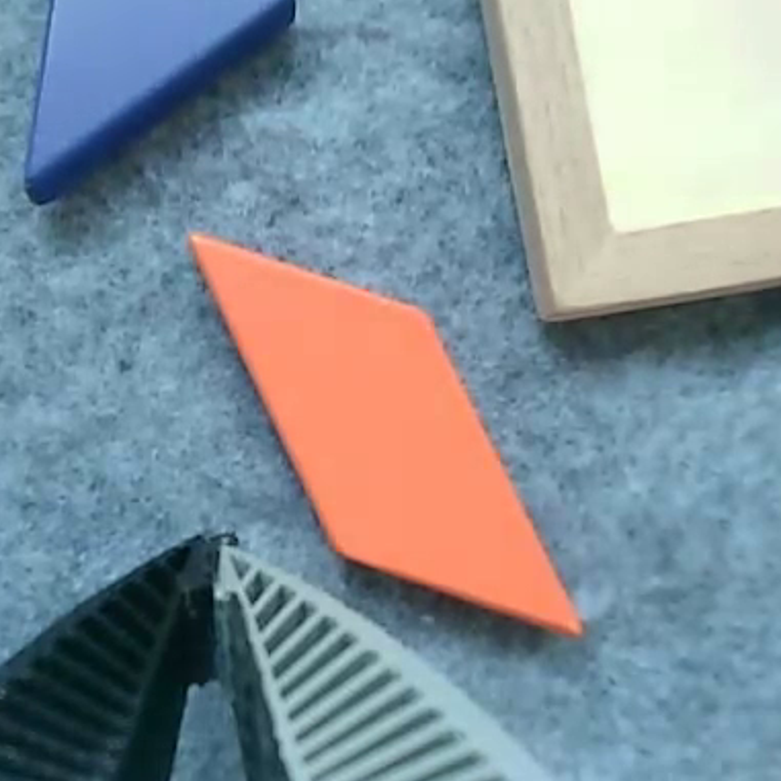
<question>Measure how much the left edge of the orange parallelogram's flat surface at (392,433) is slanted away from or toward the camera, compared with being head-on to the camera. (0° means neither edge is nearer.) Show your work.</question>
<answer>Normal (right, down, forward): (0.10, -0.08, -0.99)
Result: 6° toward the camera</answer>
